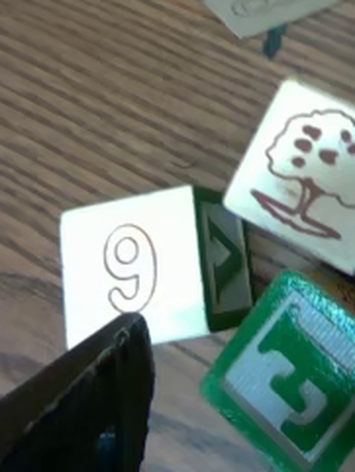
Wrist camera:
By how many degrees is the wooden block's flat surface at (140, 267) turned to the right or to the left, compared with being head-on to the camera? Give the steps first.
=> Normal (right, down, forward): x=-0.43, y=-0.04, z=-0.90
Result: 28 degrees left
